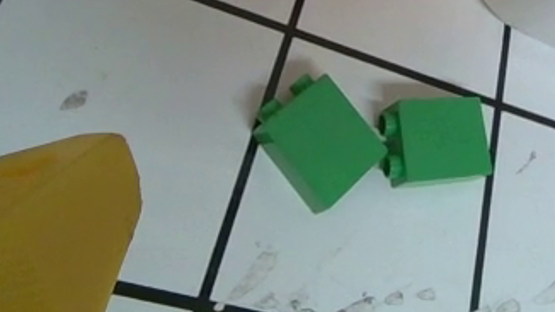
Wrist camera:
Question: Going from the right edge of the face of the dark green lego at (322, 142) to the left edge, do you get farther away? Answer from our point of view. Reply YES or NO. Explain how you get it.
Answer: Normal (right, down, forward): x=0.22, y=-0.18, z=-0.96
Result: NO

